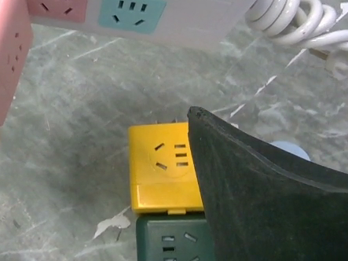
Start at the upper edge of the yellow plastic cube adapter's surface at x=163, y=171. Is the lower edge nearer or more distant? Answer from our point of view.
Nearer
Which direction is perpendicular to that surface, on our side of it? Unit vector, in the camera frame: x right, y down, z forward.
x=0.01, y=-0.34, z=-0.94
